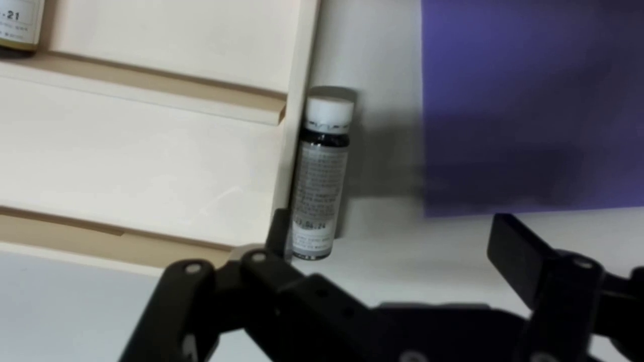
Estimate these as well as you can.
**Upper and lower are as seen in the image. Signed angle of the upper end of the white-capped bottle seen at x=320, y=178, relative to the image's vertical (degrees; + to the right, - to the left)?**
7

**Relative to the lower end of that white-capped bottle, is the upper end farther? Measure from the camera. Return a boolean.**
False

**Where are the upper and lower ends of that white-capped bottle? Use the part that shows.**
x=329, y=97 and x=310, y=260

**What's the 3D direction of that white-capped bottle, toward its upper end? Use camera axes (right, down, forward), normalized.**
(0.11, -0.95, -0.29)

